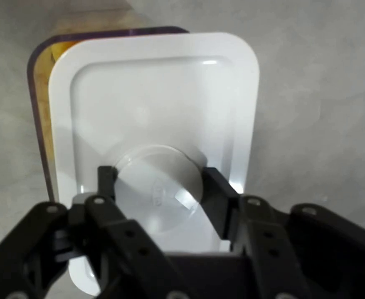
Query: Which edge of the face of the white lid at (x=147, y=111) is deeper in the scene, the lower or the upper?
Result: the lower edge
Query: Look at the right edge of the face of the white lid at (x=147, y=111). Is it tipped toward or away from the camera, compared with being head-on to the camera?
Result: away from the camera
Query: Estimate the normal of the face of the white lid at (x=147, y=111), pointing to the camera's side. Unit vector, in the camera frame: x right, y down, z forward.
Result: x=0.27, y=0.38, z=-0.88
